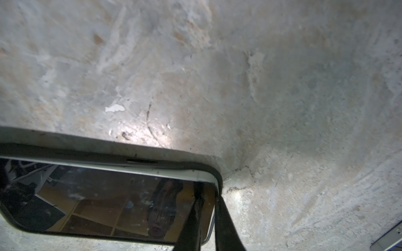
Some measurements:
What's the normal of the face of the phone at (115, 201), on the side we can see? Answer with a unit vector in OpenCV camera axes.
[-0.01, 0.37, -0.93]

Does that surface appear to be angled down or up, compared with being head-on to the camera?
Down.

